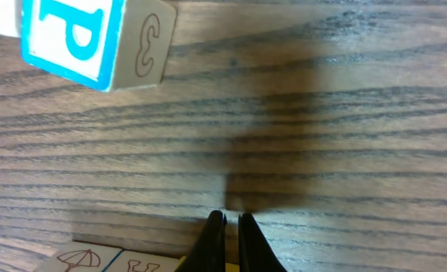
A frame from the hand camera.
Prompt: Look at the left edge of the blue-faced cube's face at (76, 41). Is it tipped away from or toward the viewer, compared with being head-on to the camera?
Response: away

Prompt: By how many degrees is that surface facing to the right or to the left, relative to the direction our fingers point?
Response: left by 9°

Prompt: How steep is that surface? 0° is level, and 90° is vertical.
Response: 1°

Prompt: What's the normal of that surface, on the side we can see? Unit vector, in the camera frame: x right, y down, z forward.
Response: x=-0.22, y=0.25, z=-0.94

